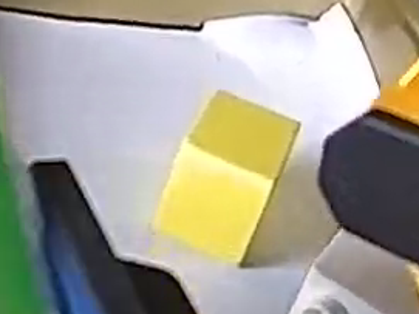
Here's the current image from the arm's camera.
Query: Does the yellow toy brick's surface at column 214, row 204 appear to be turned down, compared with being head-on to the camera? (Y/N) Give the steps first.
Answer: Normal (right, down, forward): [-0.31, 0.51, -0.81]
Result: Y
